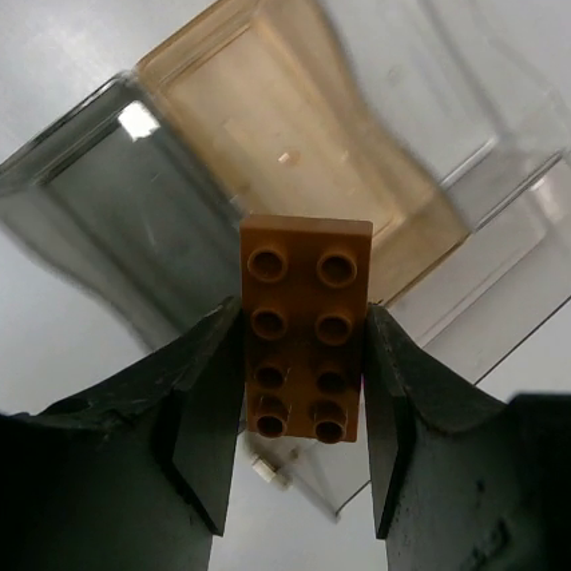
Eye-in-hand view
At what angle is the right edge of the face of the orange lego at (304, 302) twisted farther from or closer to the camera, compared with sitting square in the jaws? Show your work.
Normal (right, down, forward): (-0.11, 0.44, -0.89)
Line between the fingertips: (1.00, 0.01, -0.08)
Result: Closer to the camera by 2 degrees
